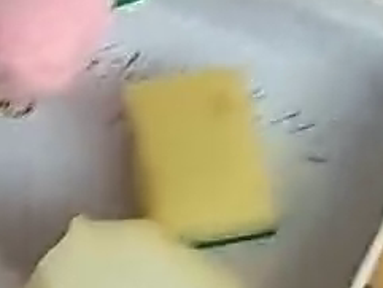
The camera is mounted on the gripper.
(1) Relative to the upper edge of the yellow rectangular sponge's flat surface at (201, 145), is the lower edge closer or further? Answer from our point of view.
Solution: Closer.
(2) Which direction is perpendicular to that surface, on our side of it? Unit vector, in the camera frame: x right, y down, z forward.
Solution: x=-0.05, y=-0.51, z=-0.86
